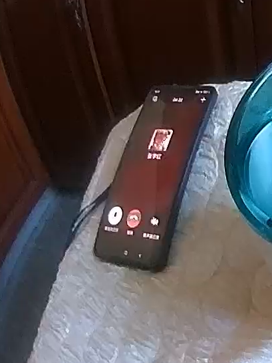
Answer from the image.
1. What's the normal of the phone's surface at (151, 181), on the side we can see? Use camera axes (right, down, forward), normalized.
[-0.52, -0.44, -0.73]
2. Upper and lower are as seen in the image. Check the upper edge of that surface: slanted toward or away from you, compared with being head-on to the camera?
away
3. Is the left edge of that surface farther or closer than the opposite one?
farther
